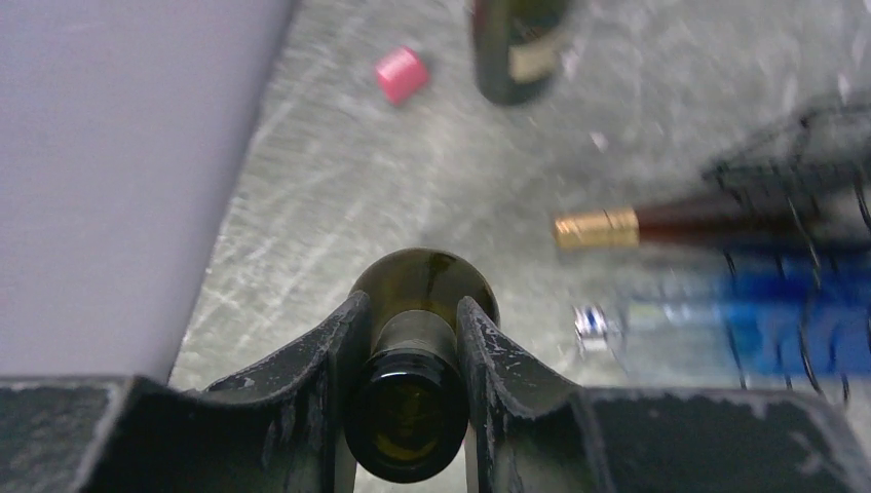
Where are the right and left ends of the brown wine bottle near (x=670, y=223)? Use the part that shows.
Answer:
(x=818, y=207) and (x=554, y=235)
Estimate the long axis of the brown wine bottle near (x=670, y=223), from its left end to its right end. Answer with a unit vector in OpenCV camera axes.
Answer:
[0.96, -0.10, -0.25]
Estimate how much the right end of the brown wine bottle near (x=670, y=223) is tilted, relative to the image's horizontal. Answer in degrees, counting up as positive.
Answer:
6
